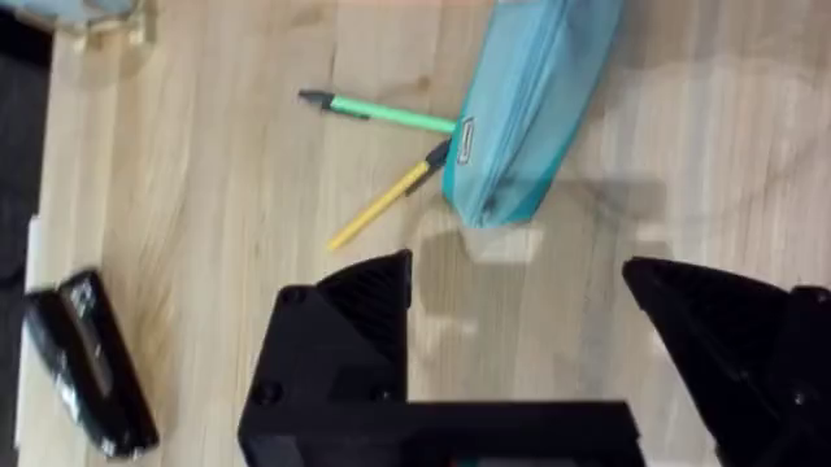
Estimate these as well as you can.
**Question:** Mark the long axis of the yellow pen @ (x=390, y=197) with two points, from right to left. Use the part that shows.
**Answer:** (x=453, y=146) and (x=327, y=248)

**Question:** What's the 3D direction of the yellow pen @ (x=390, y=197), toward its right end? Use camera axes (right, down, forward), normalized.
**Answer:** [0.77, -0.61, -0.19]

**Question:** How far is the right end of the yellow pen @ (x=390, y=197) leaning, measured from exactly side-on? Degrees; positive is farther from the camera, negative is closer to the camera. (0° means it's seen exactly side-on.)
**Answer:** -11

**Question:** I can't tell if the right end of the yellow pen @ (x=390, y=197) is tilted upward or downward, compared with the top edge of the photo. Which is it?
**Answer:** Upward.

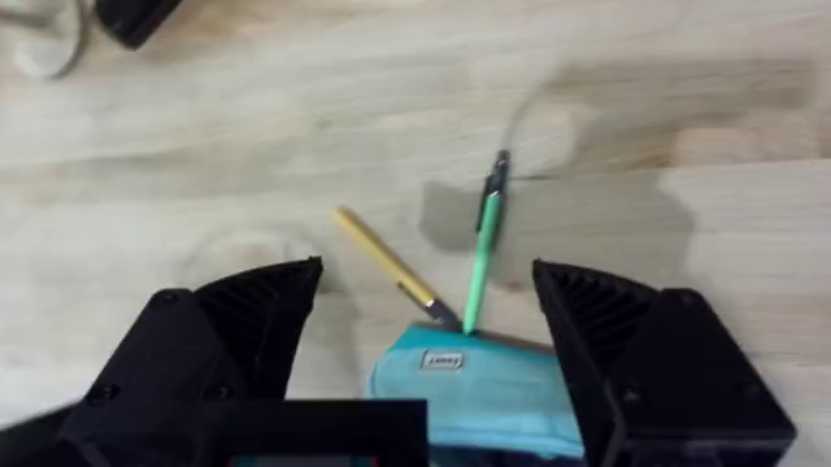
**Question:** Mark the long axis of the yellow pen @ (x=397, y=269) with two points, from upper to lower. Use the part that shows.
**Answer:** (x=337, y=209) and (x=458, y=330)

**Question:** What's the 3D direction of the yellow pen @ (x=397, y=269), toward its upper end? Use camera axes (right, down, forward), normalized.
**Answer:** [-0.70, -0.70, 0.14]

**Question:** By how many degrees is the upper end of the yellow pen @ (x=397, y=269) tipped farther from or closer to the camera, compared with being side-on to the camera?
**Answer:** Farther from the camera by 7°.

